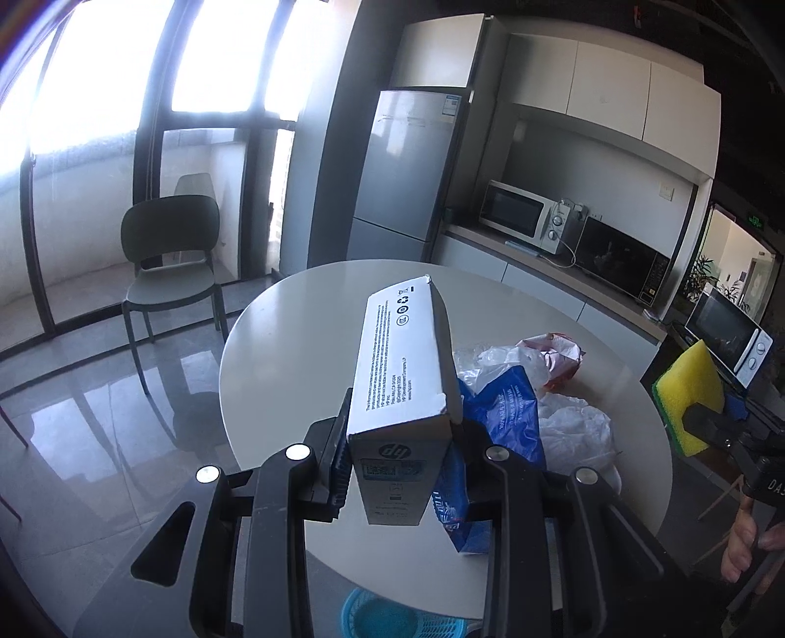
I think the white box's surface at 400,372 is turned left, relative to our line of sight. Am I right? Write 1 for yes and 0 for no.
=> 1
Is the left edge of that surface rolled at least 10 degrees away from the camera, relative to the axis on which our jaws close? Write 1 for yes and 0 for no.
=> 1
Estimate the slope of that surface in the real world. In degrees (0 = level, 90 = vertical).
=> 31 degrees
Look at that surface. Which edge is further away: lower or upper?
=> the upper edge
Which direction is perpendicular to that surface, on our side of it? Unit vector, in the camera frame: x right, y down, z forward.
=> (-0.33, -0.78, -0.54)
